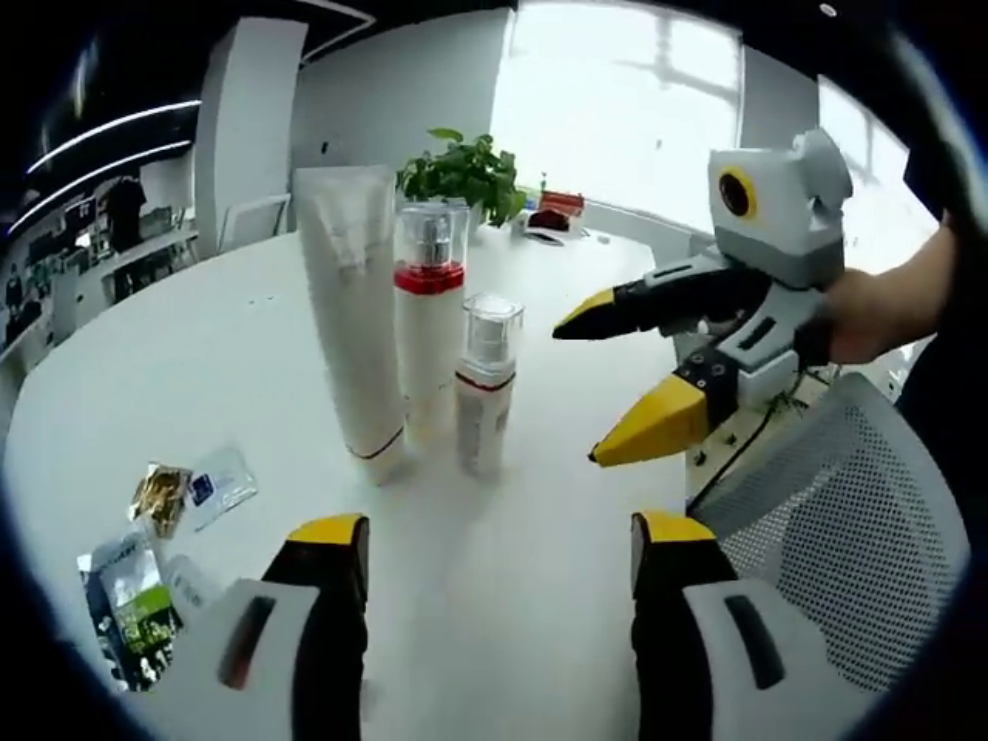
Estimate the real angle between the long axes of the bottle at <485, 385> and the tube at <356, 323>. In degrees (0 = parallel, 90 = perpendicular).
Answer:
4°
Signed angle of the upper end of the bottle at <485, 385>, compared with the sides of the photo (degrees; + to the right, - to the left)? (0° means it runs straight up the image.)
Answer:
8
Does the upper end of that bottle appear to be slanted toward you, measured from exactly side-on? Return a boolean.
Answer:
True
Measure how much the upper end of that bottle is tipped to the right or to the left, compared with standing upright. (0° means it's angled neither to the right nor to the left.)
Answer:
0°
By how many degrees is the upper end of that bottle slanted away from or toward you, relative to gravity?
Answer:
4° away
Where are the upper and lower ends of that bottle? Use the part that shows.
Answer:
<498, 295> and <473, 475>
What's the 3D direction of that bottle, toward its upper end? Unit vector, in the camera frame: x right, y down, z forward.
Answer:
[0.13, -0.86, -0.49]
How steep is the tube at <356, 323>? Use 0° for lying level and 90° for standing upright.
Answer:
88°
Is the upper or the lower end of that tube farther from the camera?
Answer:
Lower
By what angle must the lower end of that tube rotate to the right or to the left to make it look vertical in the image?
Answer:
Turn it 6° left
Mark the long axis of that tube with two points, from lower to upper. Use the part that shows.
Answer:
<384, 482> and <351, 163>
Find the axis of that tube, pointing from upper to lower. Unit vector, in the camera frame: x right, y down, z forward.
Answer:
[-0.08, 0.84, 0.53]
